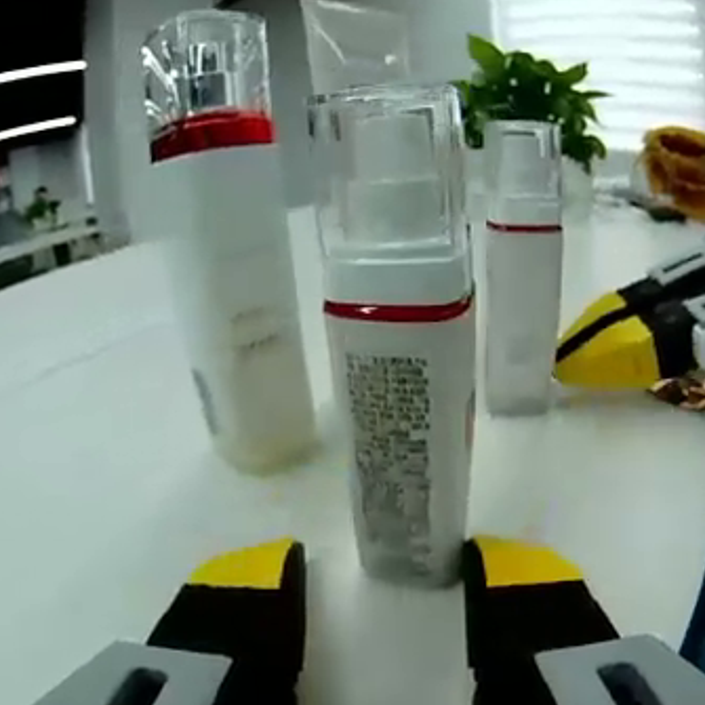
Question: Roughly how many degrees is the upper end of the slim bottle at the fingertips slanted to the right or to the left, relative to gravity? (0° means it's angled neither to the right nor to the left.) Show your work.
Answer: Ends: upper [389, 86]; lower [414, 585]
Axis, lower to upper (right, down, forward): x=-0.09, y=-0.93, z=-0.36
Up: x=-0.08, y=-0.91, z=-0.42
Result: left by 1 degree

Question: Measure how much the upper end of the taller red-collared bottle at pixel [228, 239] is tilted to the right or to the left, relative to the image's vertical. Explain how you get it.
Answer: Ends: upper [209, 8]; lower [272, 471]
Result: left by 8 degrees

